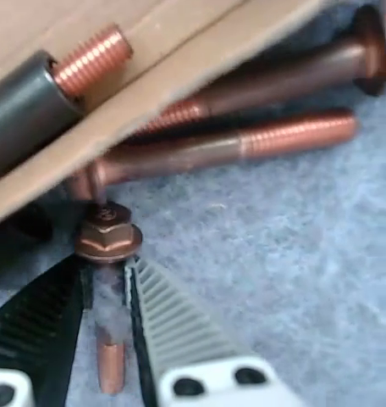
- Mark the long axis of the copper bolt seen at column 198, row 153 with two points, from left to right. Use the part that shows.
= column 65, row 179 and column 356, row 122
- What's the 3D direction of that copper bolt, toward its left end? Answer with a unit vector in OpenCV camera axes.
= [-0.98, 0.18, -0.07]
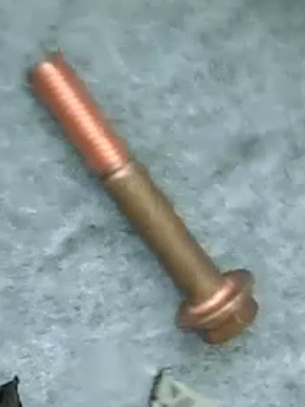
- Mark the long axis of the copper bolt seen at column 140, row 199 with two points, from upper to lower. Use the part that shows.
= column 39, row 61 and column 239, row 334
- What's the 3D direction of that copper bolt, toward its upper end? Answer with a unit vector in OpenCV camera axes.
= [-0.58, -0.79, -0.21]
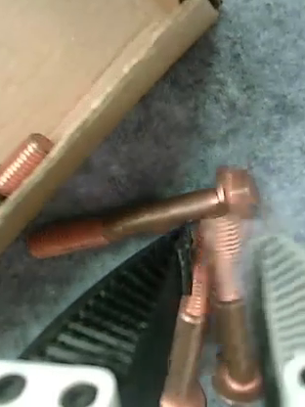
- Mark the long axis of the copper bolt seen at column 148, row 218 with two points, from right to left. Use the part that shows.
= column 256, row 189 and column 29, row 250
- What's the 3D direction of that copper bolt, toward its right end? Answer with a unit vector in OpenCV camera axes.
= [0.90, -0.24, -0.36]
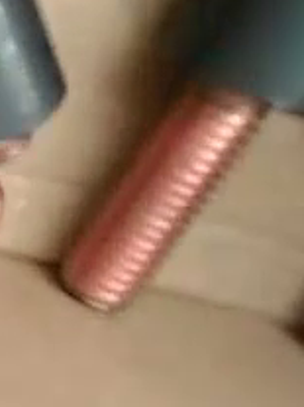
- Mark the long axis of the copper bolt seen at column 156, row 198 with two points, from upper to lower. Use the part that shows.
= column 239, row 90 and column 78, row 299
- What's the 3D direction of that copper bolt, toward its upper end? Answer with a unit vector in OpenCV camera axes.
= [0.56, -0.82, -0.14]
